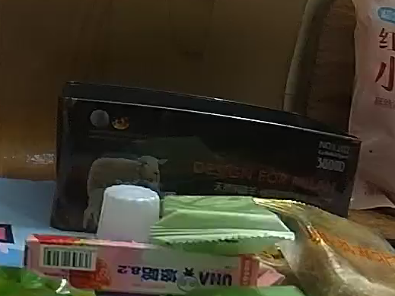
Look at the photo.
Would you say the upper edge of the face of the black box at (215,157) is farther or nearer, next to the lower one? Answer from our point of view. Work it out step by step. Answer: Normal (right, down, forward): x=0.32, y=0.21, z=-0.92
Result: nearer
